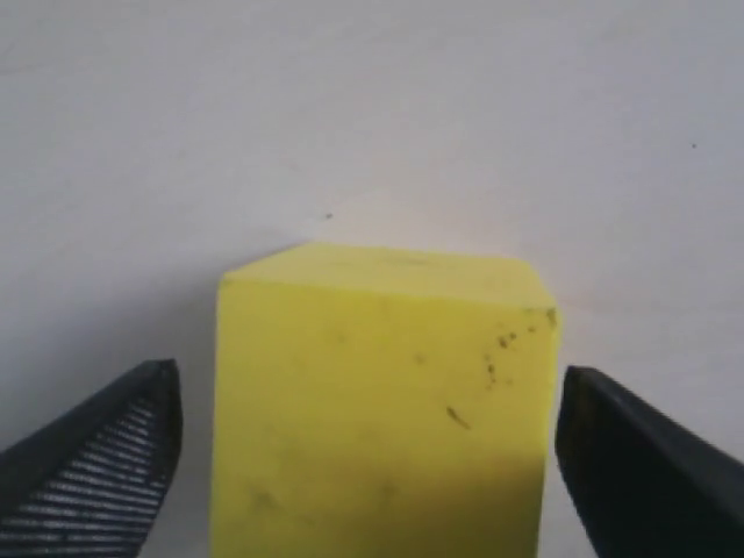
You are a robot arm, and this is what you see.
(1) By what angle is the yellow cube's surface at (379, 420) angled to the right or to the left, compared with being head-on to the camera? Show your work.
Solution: Normal (right, down, forward): [-0.16, 0.15, -0.97]
Result: to the left by 9 degrees
